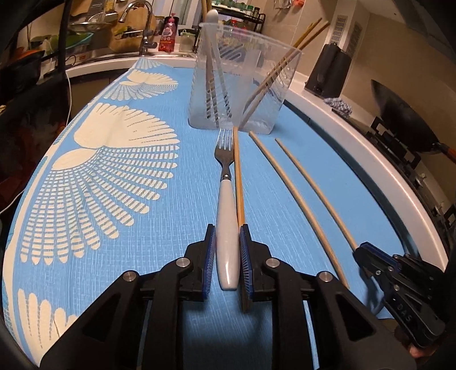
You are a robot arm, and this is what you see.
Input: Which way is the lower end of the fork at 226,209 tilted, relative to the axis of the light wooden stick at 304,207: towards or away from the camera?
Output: Towards.
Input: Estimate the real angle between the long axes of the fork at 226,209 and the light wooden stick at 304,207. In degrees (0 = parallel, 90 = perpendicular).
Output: 17 degrees.
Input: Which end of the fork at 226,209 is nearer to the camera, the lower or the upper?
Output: Lower.
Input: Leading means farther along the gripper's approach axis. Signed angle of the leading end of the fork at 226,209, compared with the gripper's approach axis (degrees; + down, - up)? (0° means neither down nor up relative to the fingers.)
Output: -27
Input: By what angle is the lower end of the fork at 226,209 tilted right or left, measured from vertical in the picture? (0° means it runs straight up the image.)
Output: Right by 2 degrees.
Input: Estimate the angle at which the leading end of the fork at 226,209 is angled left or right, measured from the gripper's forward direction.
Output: Left by 2 degrees.
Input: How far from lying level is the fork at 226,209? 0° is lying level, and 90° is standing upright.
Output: 3 degrees.
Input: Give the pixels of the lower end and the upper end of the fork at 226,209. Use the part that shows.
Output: 229,289 and 223,128
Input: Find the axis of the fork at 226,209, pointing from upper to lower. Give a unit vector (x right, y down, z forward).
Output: (0.04, 0.67, -0.74)
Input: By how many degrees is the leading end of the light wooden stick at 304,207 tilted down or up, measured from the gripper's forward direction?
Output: Up by 34 degrees.
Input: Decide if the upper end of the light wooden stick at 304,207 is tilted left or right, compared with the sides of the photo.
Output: Left.
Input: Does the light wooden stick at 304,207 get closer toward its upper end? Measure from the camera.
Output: No.
